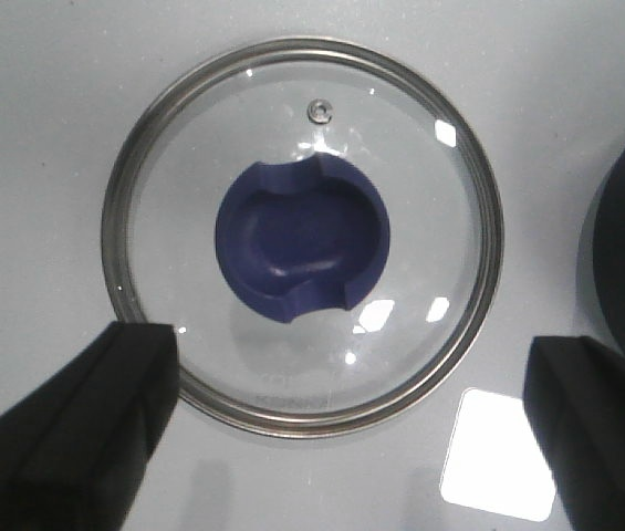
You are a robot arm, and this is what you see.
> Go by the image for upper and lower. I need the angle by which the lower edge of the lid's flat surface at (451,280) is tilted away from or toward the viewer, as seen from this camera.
4° away from the viewer
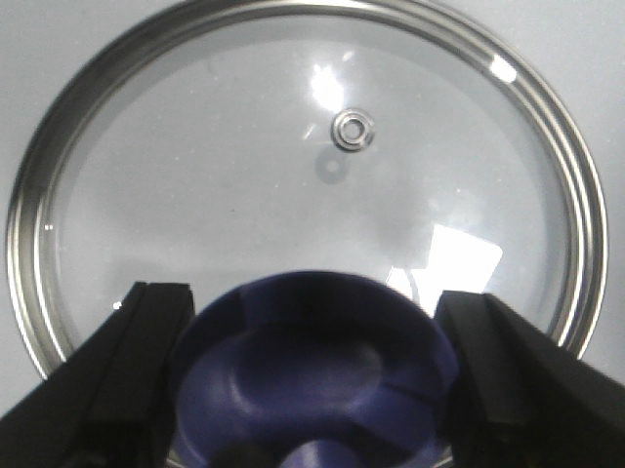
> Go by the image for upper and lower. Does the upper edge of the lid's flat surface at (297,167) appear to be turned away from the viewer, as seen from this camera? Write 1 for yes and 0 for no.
0
